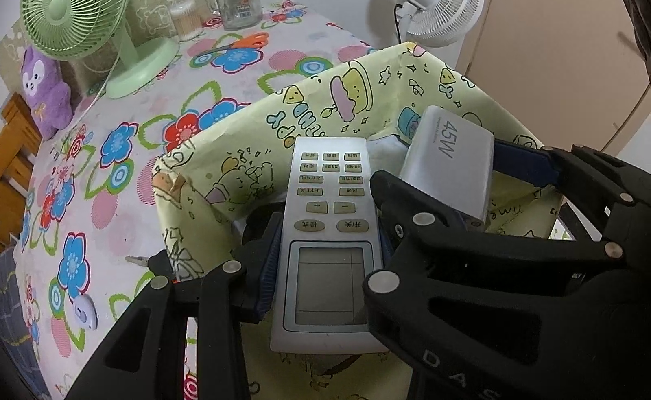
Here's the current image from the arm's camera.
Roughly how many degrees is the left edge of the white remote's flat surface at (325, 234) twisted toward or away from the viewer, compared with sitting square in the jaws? 1° away.
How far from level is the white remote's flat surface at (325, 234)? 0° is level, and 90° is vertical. 8°.
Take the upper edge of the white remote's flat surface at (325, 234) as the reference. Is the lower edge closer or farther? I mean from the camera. Closer.
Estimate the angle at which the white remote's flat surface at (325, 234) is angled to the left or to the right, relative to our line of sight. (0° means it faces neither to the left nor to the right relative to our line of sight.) 1° left.
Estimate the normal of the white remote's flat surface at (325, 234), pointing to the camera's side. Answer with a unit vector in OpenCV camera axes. (-0.02, -0.54, -0.84)
